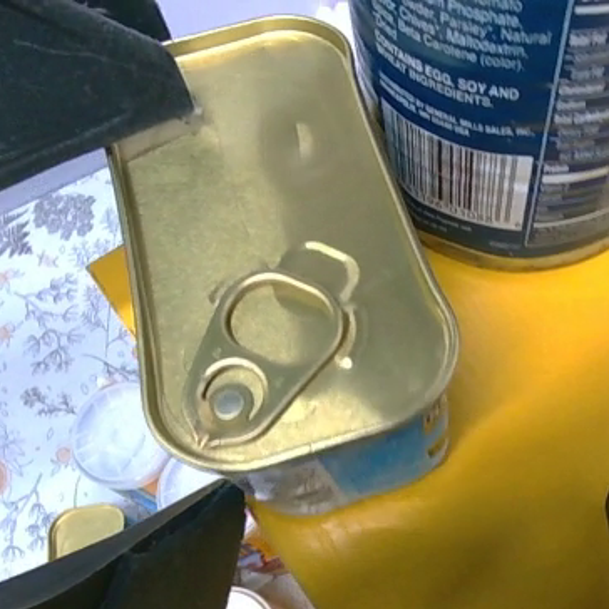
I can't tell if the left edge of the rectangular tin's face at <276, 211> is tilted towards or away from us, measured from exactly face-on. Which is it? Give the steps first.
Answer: Normal (right, down, forward): [-0.19, -0.51, -0.84]
Result: away
